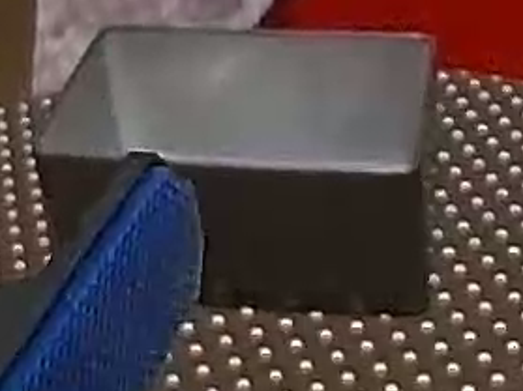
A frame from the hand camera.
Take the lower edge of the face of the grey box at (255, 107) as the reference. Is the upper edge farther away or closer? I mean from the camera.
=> farther away
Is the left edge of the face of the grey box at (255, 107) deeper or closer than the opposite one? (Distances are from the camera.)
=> deeper
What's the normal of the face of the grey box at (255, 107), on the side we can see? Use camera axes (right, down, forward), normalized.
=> [-0.09, -0.81, -0.58]
